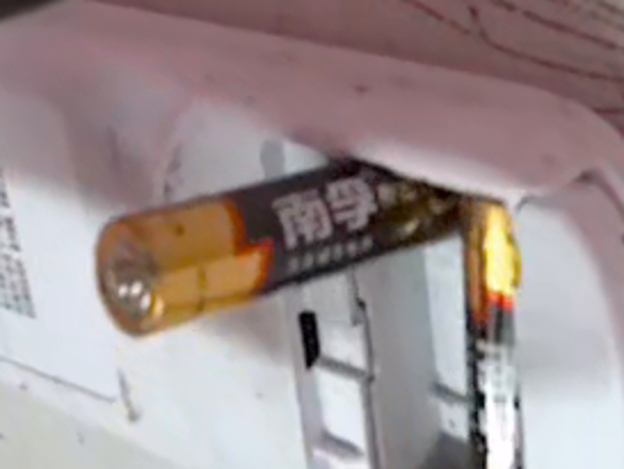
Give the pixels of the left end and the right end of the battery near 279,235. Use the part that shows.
97,281 and 459,188

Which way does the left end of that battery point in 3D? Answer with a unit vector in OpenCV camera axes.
[-0.79, 0.19, -0.58]

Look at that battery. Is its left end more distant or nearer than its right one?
nearer

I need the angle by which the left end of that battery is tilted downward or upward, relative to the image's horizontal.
14° downward

